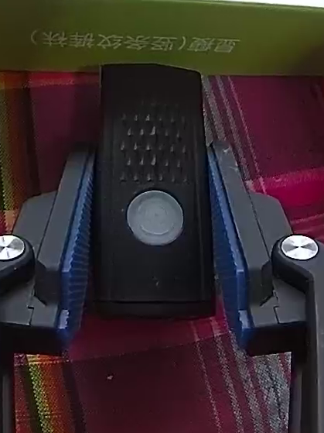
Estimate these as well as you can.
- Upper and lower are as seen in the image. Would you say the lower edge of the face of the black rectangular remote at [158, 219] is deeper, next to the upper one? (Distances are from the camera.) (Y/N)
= N
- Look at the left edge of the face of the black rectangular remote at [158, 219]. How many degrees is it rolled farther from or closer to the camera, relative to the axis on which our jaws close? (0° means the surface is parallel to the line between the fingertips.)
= 6° closer
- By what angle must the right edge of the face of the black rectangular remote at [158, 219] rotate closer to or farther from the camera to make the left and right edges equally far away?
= turn it 8° closer to the camera
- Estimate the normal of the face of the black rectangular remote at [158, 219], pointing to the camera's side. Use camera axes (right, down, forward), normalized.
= [0.14, -0.17, -0.98]
